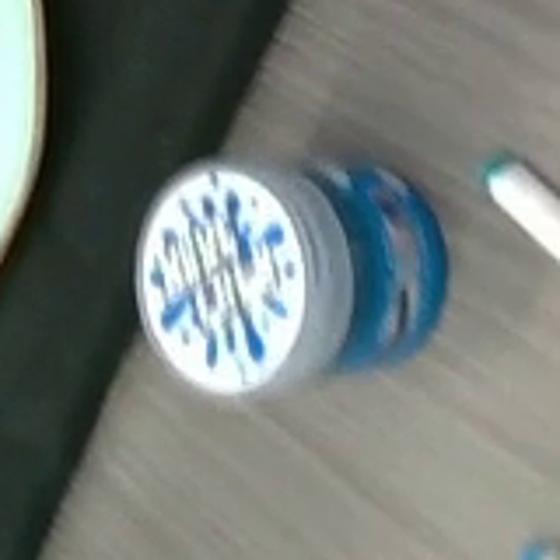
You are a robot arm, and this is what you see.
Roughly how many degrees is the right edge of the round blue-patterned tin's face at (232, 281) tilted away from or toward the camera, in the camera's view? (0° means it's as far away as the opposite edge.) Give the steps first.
Normal (right, down, forward): (-0.61, 0.05, -0.79)
Result: 40 deg toward
